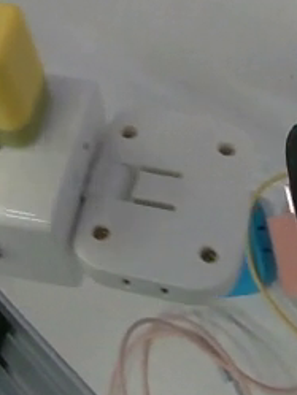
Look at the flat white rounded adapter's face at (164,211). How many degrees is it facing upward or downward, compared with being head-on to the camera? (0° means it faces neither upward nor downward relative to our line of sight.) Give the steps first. Normal (right, down, forward): [-0.08, -0.41, -0.91]
Result: Up by 23 degrees
